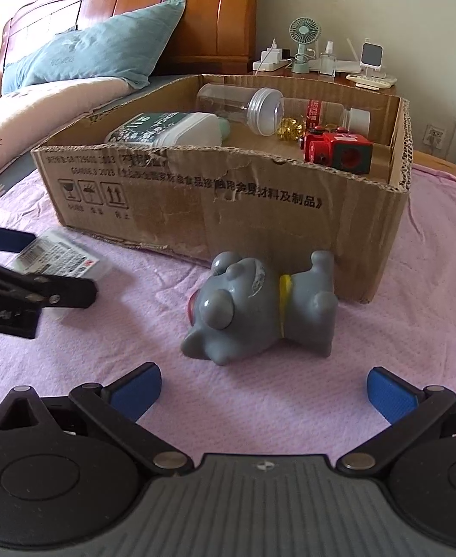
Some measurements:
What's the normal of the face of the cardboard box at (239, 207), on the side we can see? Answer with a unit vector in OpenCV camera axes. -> x=-0.42, y=0.66, z=-0.62
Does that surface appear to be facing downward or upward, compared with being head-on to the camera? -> Down.
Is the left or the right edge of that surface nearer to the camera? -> Right.
